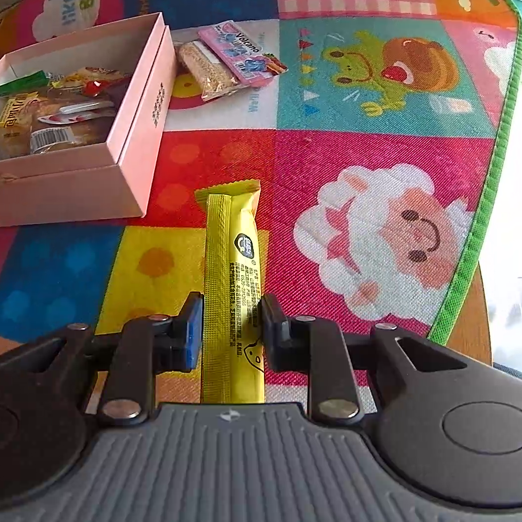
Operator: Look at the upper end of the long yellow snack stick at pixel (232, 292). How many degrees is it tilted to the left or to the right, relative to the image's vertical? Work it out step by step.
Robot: Ends: upper (231, 179); lower (233, 403)
Result: To the left by 1 degree.
